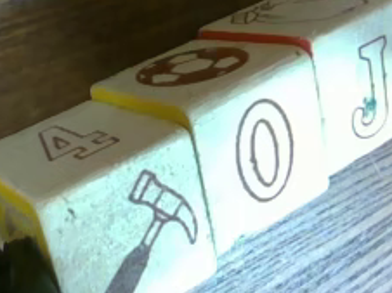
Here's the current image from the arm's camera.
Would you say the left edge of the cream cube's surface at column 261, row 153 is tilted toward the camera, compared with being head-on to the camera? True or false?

true

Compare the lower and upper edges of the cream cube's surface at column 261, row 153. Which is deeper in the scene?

the lower edge

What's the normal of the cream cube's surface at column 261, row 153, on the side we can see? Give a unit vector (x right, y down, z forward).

(0.67, 0.20, -0.71)

